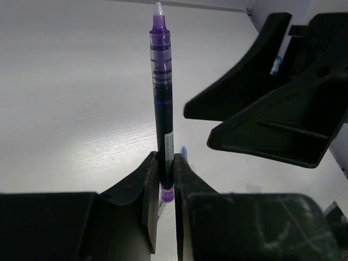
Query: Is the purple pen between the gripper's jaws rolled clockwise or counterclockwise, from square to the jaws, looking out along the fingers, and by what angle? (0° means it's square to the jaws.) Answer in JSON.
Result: {"direction": "none", "degrees": 0}
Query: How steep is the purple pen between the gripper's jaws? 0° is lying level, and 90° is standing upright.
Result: 50°
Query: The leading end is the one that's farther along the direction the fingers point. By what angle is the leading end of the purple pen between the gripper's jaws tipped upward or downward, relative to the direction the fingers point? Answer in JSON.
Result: {"direction": "up", "degrees": 72}
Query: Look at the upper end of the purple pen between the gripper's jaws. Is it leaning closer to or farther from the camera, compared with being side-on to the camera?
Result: closer
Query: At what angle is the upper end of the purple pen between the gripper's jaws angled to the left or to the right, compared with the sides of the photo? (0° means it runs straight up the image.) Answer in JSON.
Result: {"direction": "left", "degrees": 3}
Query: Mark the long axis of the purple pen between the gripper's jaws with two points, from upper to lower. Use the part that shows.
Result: (158, 2) and (168, 202)
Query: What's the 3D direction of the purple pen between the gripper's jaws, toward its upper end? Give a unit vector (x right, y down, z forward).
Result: [-0.02, -0.85, -0.53]
